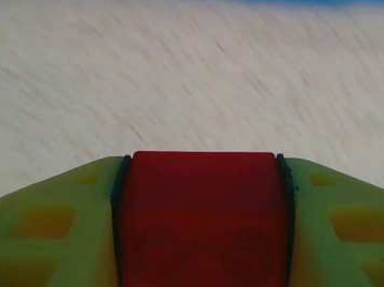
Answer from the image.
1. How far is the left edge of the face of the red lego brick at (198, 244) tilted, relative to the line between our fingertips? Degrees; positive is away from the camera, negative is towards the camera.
-3
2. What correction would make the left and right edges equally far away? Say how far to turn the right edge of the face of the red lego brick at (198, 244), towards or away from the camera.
Turn it towards the camera by 3°.
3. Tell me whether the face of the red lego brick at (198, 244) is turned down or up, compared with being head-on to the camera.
Down.
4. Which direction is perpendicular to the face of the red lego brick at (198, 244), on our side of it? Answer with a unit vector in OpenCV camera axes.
[0.02, 0.35, -0.94]
